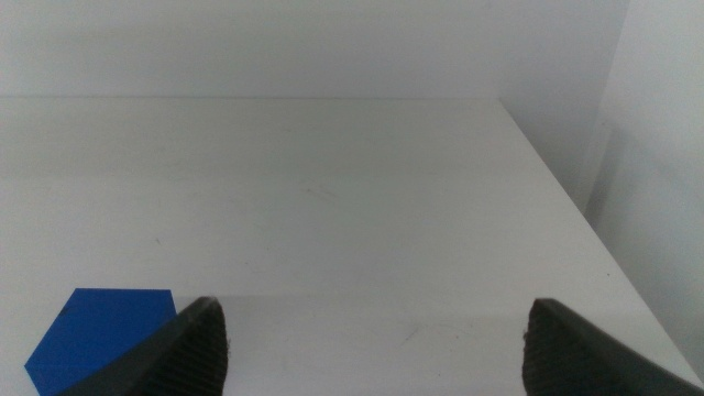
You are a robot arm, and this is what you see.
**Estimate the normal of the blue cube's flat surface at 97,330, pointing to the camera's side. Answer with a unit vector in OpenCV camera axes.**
x=0.00, y=-0.84, z=-0.54

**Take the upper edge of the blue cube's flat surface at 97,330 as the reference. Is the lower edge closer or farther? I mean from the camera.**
Closer

